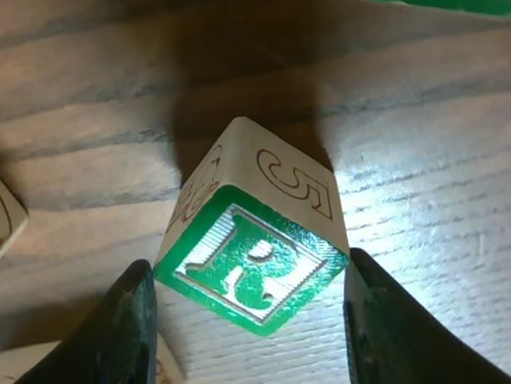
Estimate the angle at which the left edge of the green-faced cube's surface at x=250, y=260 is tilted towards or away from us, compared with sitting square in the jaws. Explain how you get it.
Normal (right, down, forward): (-0.02, 0.46, -0.89)
Line between the fingertips: (1.00, 0.00, 0.03)
Result: away by 2 deg
